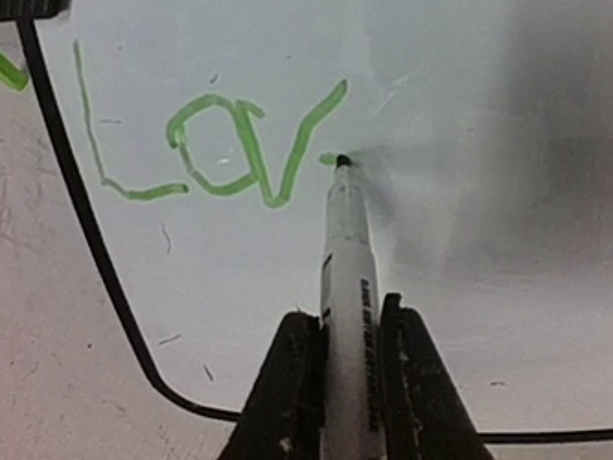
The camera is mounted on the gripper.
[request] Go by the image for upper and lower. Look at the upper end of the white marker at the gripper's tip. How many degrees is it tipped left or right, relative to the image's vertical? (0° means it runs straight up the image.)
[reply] 1 degree left.
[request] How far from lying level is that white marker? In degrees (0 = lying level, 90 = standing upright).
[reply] 40 degrees.
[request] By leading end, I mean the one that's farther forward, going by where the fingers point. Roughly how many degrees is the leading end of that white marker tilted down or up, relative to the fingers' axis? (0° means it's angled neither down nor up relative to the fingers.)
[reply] 15 degrees down.
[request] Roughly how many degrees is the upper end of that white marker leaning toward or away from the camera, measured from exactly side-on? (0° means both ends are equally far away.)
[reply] 57 degrees away from the camera.
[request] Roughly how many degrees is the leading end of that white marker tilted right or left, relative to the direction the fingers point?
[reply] 1 degree left.
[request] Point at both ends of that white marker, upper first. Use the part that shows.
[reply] <346, 157> and <353, 459>
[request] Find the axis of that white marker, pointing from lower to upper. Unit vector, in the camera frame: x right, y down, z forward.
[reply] x=0.05, y=-0.51, z=0.86
